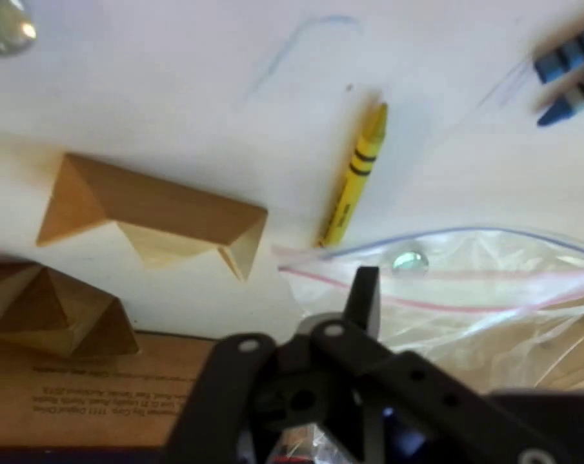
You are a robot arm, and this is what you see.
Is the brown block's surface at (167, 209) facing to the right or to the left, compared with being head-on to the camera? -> Right
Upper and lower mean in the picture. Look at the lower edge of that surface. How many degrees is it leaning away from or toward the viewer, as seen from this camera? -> 35° toward
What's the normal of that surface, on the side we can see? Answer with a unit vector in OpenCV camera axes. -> (0.46, -0.52, -0.72)
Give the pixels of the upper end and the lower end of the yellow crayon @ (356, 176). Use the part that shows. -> (385, 103) and (327, 249)
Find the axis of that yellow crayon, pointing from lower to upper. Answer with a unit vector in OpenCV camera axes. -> (0.18, -0.63, -0.75)
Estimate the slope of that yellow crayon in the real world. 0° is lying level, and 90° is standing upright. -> 1°
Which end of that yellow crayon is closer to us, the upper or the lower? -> Upper
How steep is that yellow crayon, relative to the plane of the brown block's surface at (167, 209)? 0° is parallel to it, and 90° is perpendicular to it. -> 72°
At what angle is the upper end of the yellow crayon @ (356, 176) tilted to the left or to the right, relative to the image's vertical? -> 21° right
